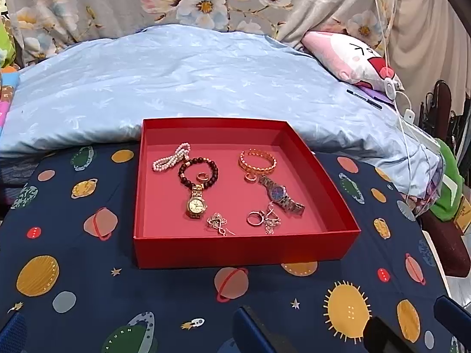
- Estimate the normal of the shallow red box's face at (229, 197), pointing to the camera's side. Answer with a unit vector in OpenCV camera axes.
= x=0.15, y=-0.79, z=-0.60
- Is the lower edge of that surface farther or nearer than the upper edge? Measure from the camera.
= Nearer
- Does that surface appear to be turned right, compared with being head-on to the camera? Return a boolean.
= True
